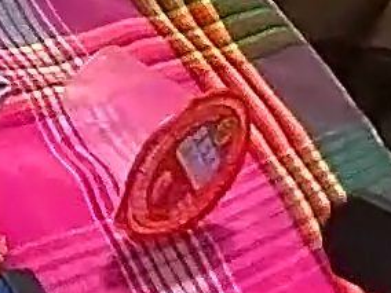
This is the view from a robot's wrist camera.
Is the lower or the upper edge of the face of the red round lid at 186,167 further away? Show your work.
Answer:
Normal (right, down, forward): (0.67, 0.53, -0.51)
Result: the lower edge
